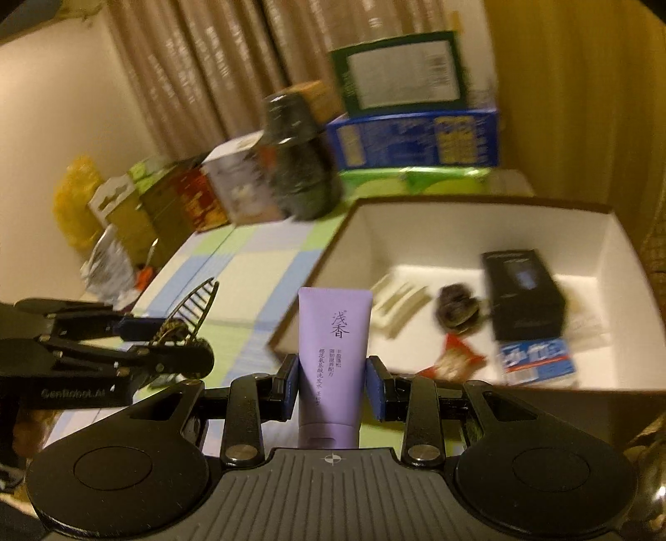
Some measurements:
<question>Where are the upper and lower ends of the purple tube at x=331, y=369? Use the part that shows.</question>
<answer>x=333, y=288 and x=329, y=449</answer>
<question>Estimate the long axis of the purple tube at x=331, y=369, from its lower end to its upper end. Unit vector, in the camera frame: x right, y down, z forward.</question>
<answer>(0.02, -0.97, 0.26)</answer>
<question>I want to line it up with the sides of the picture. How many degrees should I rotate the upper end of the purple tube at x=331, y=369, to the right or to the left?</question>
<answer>turn it 1 degree left</answer>
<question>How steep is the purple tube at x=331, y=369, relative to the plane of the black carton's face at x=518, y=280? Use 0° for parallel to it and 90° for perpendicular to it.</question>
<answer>48 degrees</answer>
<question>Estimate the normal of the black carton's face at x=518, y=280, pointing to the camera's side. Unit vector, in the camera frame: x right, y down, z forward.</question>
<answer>(-0.25, -0.88, -0.41)</answer>
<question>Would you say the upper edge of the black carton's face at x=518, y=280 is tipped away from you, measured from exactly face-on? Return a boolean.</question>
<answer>true</answer>
